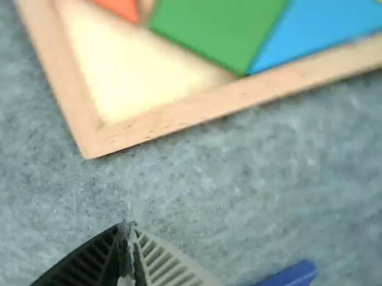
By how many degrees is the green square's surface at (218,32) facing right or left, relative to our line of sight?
9 degrees right

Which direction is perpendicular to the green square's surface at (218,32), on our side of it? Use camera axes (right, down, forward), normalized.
[0.08, 0.38, -0.92]

